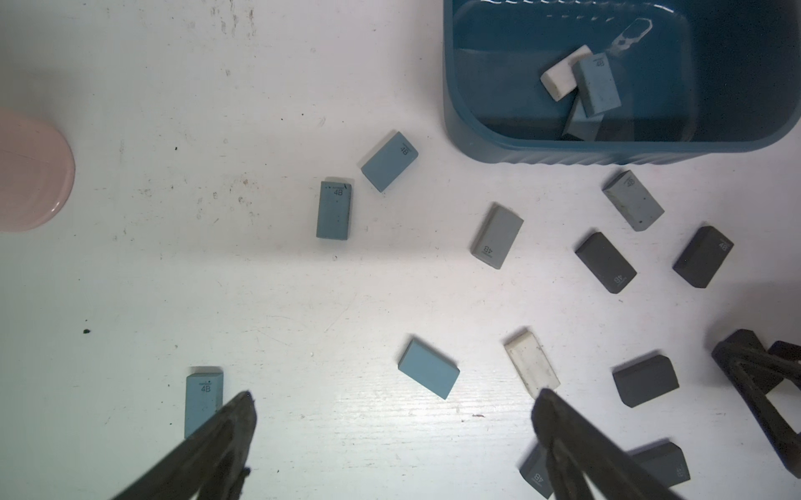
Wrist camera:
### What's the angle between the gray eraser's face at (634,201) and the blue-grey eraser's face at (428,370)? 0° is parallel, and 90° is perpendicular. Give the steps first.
Normal (right, down, forward): [0.01, -0.05, -1.00]
Other normal: [0.01, -0.05, -1.00]
Result: 0°

